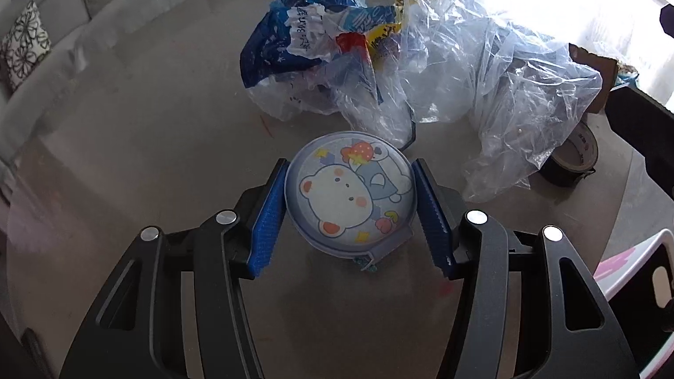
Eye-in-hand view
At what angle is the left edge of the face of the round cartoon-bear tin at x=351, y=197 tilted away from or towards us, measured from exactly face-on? Towards by 3°
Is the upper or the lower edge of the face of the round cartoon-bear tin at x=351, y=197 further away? Upper
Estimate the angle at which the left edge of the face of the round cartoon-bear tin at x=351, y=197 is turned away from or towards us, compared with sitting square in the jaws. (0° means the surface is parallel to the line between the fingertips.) Towards by 2°
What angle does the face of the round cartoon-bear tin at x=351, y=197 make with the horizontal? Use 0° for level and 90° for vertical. 11°
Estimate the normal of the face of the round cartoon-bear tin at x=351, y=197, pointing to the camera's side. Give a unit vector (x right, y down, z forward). (0.01, -0.33, -0.94)
